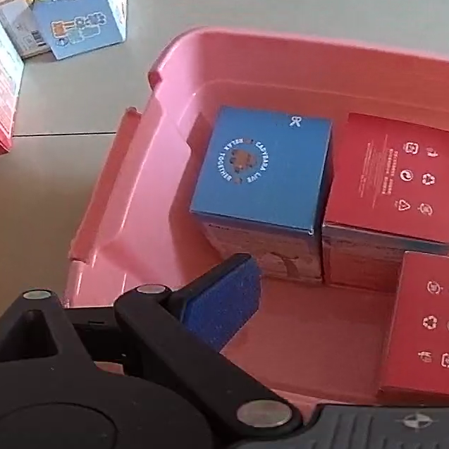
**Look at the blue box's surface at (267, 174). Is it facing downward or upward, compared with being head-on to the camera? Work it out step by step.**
Normal (right, down, forward): x=-0.22, y=-0.37, z=-0.90
Result: Up

